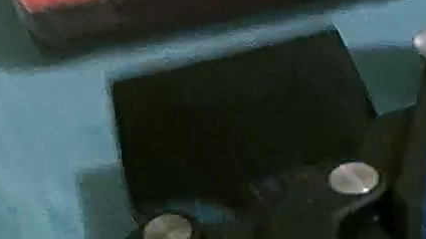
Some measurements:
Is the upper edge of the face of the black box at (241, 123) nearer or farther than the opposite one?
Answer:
farther
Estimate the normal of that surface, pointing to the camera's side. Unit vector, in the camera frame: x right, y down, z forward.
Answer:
[-0.14, -0.48, -0.86]
